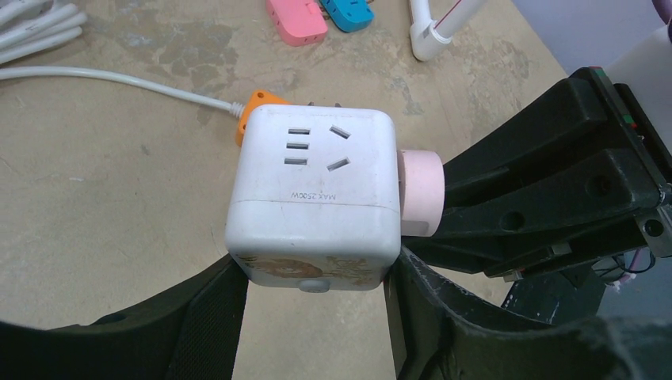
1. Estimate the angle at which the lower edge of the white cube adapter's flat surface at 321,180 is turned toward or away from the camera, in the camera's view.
Toward by 27 degrees.
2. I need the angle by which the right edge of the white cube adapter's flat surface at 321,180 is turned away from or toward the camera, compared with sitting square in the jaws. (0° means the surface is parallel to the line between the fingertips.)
Away by 2 degrees.
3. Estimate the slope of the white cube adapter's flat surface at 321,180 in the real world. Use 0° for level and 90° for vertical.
22 degrees.
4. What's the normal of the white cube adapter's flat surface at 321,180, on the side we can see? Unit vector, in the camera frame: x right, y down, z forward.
[0.04, -0.43, -0.90]
